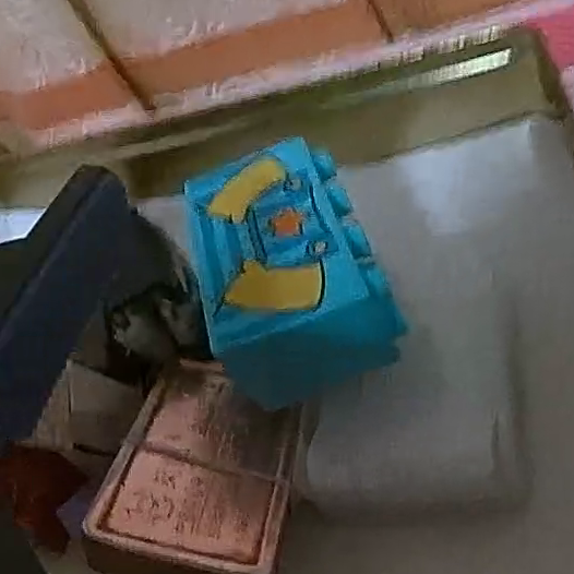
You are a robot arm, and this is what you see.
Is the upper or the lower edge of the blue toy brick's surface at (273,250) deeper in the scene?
upper

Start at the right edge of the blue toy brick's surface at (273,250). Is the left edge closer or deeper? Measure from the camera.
deeper

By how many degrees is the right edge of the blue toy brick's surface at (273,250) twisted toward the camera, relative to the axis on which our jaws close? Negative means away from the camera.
16

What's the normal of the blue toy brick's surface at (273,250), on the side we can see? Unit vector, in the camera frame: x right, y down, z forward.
(-0.36, -0.57, -0.74)

